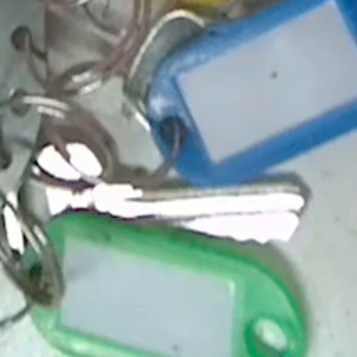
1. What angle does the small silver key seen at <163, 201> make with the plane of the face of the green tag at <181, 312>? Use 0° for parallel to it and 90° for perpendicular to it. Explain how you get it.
Ends: left <26, 174>; right <305, 228>
Axis, right to left (right, down, forward): x=-0.95, y=-0.14, z=0.28
Other normal: x=-0.32, y=0.22, z=-0.92
Result: 1 degree
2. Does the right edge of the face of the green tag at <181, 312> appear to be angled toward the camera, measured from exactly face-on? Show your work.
Normal (right, down, forward): x=-0.32, y=0.22, z=-0.92
Result: yes
